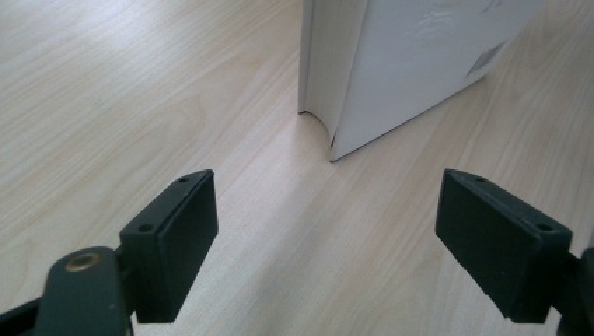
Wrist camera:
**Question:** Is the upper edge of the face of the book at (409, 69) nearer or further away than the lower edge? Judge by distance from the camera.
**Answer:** Nearer

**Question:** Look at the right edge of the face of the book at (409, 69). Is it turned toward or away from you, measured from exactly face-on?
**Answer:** Away

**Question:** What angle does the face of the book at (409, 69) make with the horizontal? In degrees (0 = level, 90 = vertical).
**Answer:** 83 deg

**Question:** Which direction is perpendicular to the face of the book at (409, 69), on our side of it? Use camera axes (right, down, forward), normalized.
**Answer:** (0.52, 0.72, -0.45)

